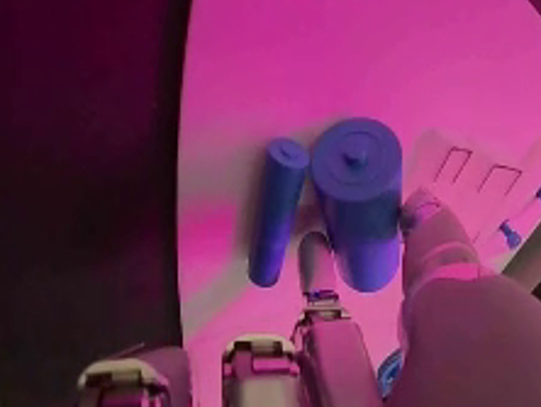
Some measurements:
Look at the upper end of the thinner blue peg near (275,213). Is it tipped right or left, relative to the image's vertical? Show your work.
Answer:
Ends: upper (291,140); lower (262,287)
Result: Right.
